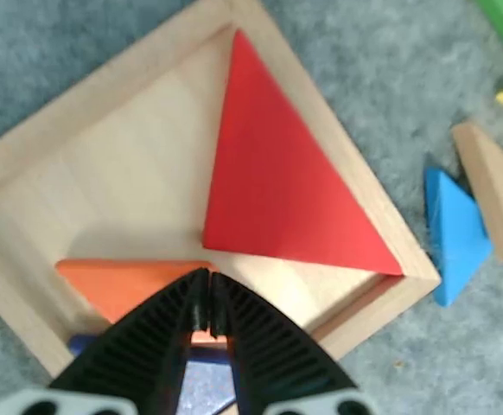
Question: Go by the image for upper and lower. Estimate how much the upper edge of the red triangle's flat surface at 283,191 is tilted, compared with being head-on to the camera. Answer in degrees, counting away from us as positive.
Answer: -2

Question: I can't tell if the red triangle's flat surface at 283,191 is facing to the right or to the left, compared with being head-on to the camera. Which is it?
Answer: right

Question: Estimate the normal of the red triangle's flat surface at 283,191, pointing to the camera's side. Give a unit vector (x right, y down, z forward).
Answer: (0.15, 0.08, -0.98)

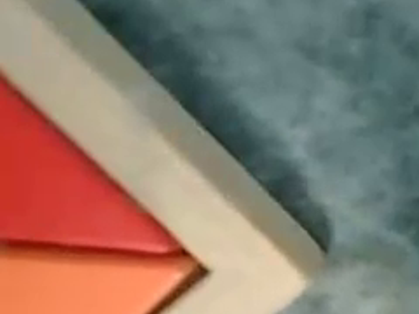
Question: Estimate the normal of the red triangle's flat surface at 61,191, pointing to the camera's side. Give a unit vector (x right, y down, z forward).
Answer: (-0.37, 0.26, -0.89)

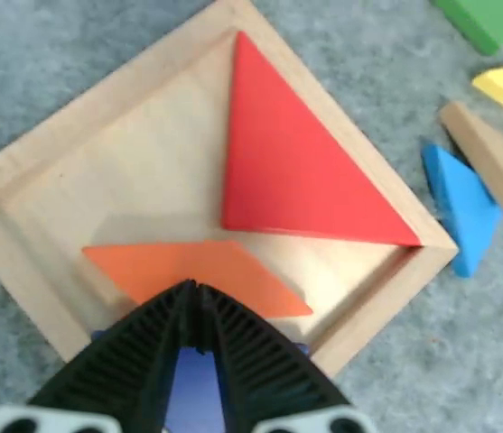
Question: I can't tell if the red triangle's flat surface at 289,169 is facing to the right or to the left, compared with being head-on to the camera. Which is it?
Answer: right

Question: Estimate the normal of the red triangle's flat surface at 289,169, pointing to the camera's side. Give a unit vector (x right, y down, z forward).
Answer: (0.21, -0.14, -0.97)

